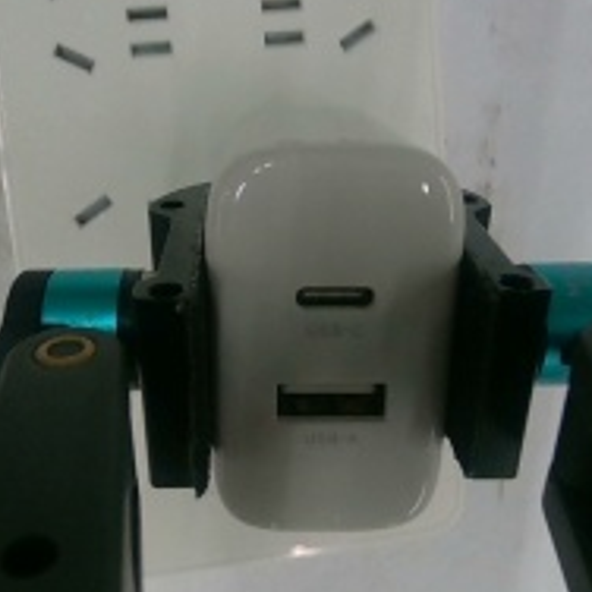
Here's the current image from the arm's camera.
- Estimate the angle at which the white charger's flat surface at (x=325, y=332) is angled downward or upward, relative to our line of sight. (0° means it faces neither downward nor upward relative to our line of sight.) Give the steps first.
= Normal (right, down, forward): x=0.04, y=0.29, z=-0.96
Result: downward by 20 degrees
